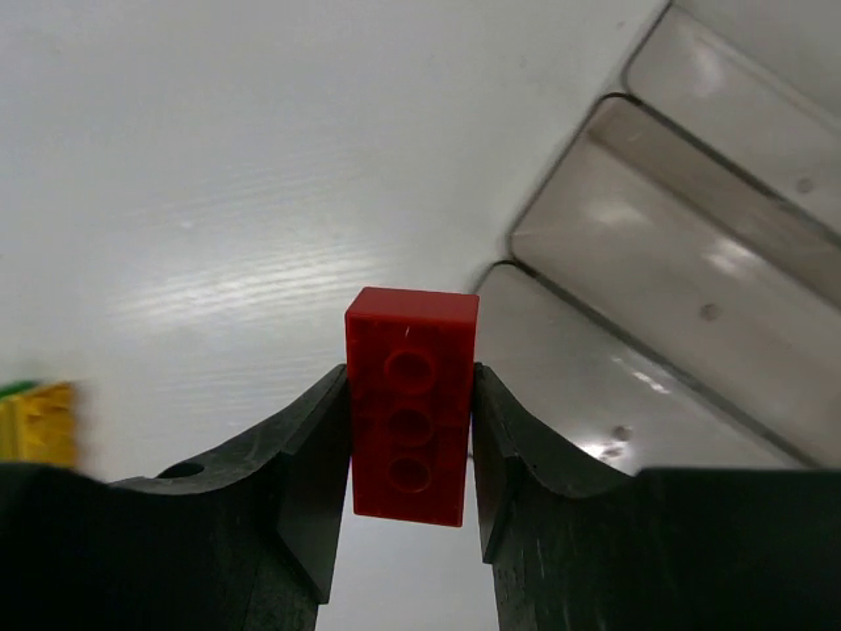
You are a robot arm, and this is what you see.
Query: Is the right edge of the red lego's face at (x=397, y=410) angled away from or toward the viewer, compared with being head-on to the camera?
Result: toward
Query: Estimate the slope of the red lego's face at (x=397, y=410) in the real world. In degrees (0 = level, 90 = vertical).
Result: 17 degrees
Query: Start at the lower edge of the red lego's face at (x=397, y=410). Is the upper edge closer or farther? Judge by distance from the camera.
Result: closer
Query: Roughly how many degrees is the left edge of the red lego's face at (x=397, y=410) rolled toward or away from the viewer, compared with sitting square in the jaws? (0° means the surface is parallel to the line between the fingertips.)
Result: away by 4 degrees
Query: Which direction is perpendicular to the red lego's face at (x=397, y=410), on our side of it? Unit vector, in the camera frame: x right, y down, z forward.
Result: [-0.09, 0.38, -0.92]
